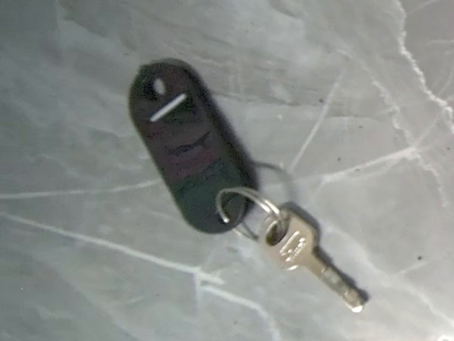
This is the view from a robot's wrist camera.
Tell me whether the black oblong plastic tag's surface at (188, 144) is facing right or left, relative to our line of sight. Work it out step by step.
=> Normal (right, down, forward): (-0.75, 0.01, -0.67)
Result: Left.
